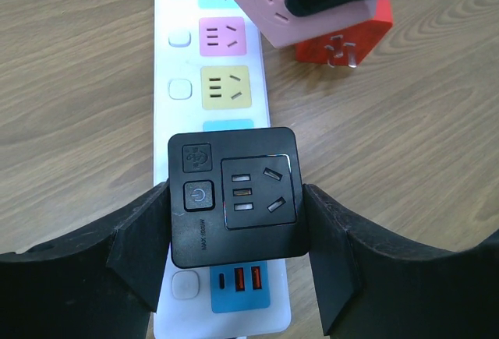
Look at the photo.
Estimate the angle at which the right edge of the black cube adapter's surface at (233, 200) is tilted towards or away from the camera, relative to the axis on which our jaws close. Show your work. Normal (right, down, forward): (0.08, -0.20, -0.98)
Line between the fingertips: (1.00, -0.01, -0.01)
Result: 5° away from the camera
